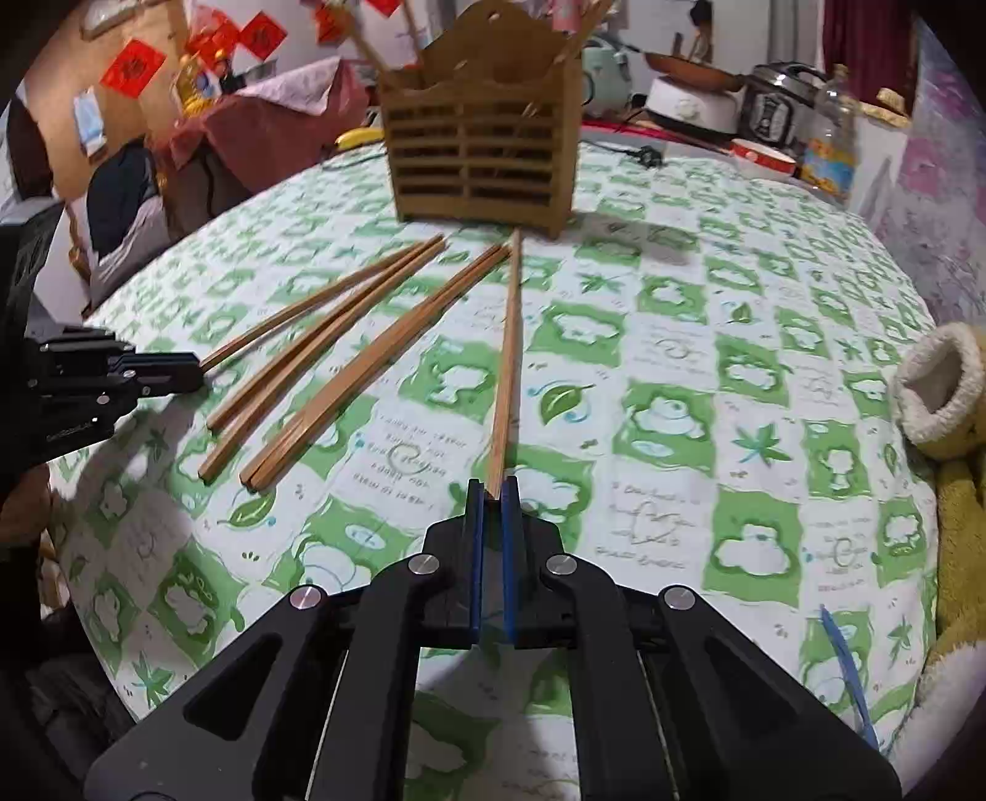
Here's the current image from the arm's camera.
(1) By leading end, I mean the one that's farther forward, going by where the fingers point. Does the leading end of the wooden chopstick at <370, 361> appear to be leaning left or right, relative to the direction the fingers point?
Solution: right
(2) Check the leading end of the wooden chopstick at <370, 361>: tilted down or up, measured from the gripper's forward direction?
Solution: up
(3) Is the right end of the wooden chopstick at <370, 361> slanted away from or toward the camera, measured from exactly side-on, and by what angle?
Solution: 30 deg away from the camera
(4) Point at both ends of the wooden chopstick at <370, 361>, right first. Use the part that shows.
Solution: <508, 247> and <245, 486>
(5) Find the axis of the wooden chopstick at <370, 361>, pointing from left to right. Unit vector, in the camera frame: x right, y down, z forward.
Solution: [0.53, -0.66, 0.53]
